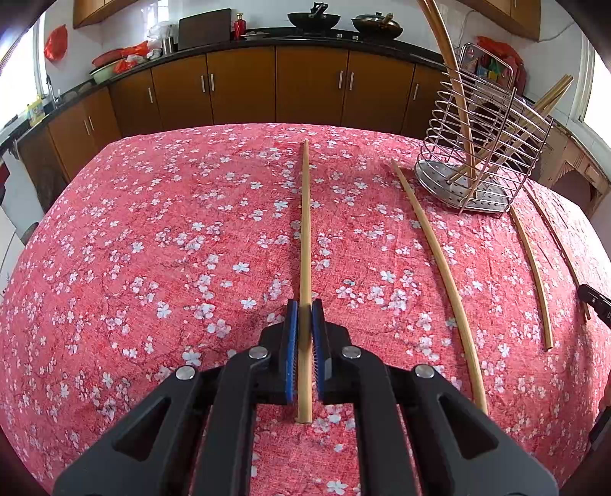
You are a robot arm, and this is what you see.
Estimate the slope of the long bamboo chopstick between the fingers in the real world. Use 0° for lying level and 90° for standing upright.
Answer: 1 degree.
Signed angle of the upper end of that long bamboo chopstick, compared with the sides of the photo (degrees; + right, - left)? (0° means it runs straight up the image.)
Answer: 0
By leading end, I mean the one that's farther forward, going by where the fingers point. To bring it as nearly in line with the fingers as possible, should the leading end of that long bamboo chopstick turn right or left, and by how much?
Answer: Turn it left by 1 degree.
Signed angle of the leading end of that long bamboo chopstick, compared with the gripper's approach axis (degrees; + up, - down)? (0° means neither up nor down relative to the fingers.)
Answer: 35
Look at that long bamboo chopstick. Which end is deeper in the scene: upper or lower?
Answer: The upper end.
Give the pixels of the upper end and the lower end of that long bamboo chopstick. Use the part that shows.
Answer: <305, 139> and <304, 422>
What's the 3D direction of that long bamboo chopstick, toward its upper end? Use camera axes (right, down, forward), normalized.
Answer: (0.00, -0.77, 0.64)
